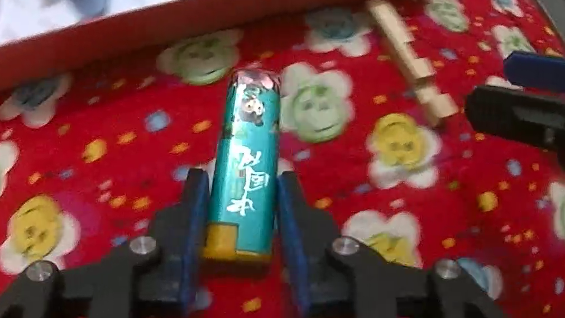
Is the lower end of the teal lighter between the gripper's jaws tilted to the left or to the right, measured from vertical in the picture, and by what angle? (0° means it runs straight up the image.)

left by 6°

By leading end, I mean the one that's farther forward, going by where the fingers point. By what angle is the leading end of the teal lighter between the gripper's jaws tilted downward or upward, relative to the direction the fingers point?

up by 40°

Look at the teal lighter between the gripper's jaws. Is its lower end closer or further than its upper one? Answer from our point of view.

closer

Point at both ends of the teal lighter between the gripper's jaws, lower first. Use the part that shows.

(236, 263) and (257, 69)

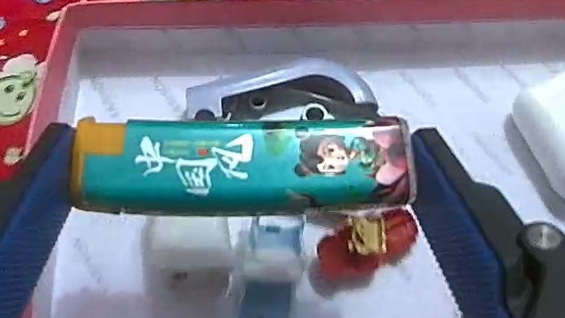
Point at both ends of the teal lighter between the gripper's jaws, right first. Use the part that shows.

(412, 159) and (71, 166)

